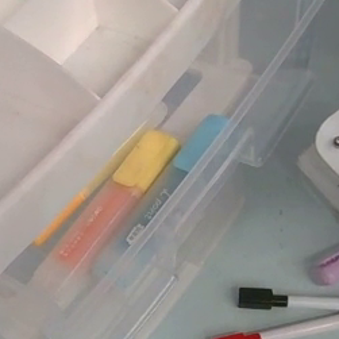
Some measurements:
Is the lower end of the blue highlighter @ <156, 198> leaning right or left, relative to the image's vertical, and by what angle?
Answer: left by 38 degrees
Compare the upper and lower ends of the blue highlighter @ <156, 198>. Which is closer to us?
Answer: the lower end
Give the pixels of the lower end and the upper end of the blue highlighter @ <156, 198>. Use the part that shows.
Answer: <96, 276> and <222, 114>
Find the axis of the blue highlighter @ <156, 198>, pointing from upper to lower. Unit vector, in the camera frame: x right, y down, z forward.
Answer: [-0.52, 0.69, -0.51]
